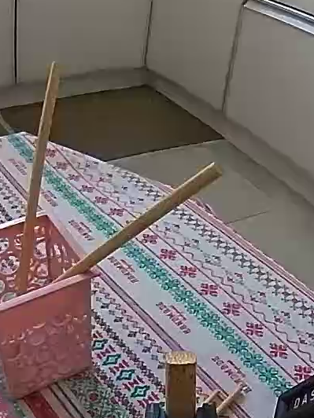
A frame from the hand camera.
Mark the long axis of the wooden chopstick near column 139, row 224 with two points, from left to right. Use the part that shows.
column 61, row 282 and column 219, row 167

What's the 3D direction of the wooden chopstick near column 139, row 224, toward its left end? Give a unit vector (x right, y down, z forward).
[-0.69, 0.50, 0.53]

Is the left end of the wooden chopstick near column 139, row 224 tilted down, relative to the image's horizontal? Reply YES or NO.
YES

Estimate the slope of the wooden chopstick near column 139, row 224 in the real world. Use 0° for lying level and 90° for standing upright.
51°

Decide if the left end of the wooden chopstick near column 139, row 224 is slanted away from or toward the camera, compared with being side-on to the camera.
Away

